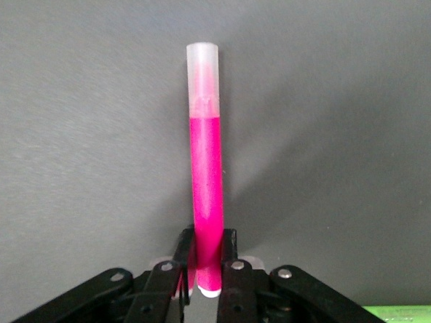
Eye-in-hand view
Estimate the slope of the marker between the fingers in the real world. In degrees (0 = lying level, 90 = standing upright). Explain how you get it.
Ends: upper <200, 43>; lower <211, 296>
Axis, lower to upper (right, down, forward): x=-0.04, y=-0.99, z=-0.14
Up: x=0.06, y=0.17, z=-0.98
Result: 2 degrees
